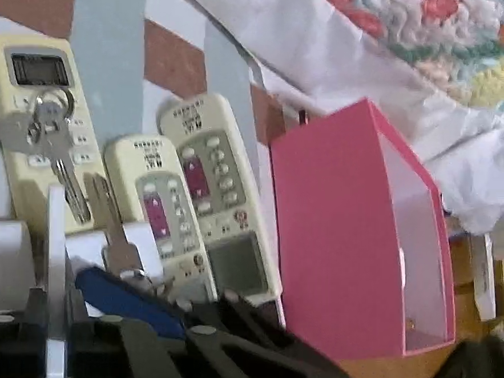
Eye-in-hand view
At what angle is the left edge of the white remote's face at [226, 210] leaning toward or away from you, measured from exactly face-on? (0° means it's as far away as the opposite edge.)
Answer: 16 degrees away from me
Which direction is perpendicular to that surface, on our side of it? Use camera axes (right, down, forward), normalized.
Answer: [-0.23, -0.02, -0.97]
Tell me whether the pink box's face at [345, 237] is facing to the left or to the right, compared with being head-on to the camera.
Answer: To the left
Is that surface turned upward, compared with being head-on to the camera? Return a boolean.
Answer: True
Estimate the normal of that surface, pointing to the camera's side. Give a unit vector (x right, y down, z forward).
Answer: [-0.63, -0.24, -0.74]
